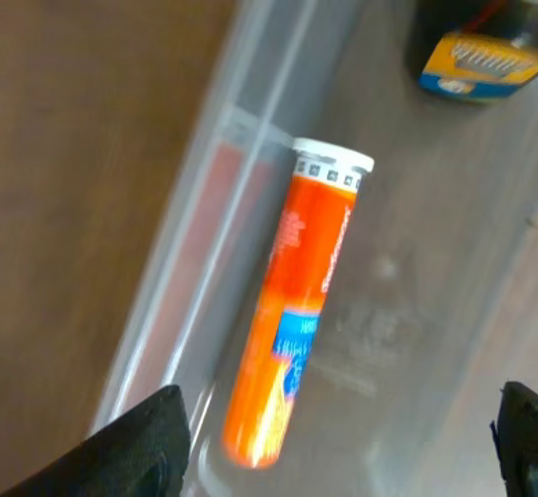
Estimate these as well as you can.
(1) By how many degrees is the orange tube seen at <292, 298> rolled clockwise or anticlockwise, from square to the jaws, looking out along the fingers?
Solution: Clockwise by 18 degrees.
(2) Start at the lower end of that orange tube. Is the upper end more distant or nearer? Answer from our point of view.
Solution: Nearer.
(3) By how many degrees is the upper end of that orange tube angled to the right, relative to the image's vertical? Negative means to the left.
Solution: 17
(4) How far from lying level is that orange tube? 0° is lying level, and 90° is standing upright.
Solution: 1 degree.
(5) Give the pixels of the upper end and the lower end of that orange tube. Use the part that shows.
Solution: <338, 146> and <241, 465>
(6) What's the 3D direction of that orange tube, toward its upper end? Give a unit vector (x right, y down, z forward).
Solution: (0.27, -0.94, -0.18)
